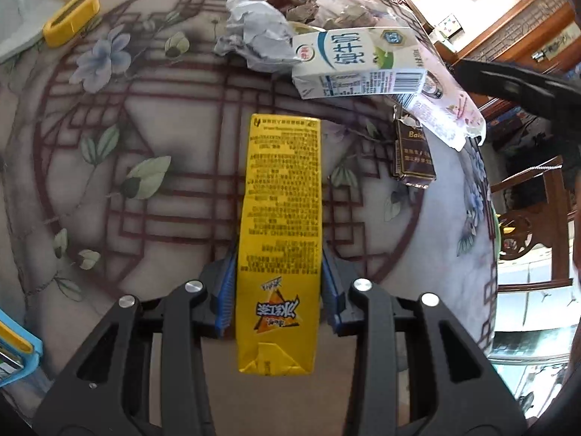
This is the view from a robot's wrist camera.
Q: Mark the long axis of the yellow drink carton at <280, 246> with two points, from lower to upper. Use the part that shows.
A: <275, 376> and <283, 114>
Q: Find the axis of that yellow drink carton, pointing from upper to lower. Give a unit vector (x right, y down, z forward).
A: x=-0.02, y=0.99, z=-0.13
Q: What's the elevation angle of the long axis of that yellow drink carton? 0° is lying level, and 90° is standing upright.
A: 2°
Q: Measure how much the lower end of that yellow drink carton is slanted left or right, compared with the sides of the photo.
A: 2° left
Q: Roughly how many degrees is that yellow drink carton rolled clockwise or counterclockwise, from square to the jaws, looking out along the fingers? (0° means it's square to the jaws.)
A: 2° clockwise
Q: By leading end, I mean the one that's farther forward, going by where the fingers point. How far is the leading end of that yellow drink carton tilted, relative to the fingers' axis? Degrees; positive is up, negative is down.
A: 59
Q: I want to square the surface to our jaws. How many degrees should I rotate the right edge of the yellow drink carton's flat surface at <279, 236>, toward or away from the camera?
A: turn it 3° away from the camera
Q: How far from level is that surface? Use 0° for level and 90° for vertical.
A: 20°
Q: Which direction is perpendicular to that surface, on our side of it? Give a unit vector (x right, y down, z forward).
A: x=0.01, y=-0.14, z=-0.99
